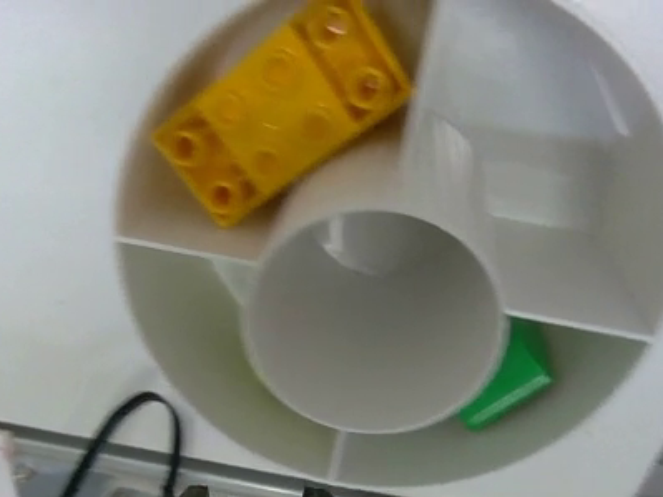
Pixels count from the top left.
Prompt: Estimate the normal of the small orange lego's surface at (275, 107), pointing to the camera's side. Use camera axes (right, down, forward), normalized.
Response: [-0.09, 0.40, -0.91]

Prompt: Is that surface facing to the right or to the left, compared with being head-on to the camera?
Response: left

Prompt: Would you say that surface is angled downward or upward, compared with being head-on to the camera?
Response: down

